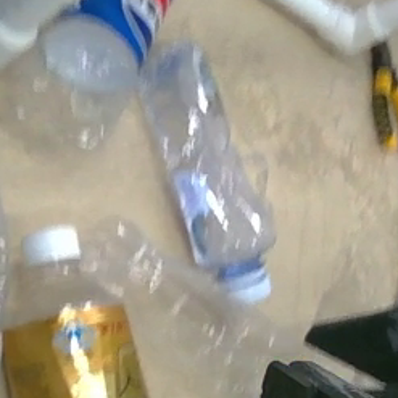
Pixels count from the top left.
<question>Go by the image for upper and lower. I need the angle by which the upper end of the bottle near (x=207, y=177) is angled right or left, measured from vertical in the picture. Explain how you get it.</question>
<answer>Ends: upper (x=161, y=50); lower (x=253, y=302)
Result: 20° left.</answer>
